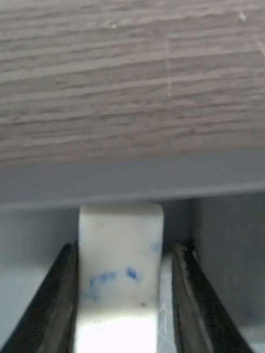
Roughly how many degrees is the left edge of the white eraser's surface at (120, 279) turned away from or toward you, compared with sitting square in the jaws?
3 degrees toward me
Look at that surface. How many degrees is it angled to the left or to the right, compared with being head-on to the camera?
0 degrees
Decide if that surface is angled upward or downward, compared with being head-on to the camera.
downward
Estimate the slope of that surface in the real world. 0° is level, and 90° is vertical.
10 degrees
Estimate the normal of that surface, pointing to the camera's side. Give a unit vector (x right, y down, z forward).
[0.03, 0.20, -0.98]
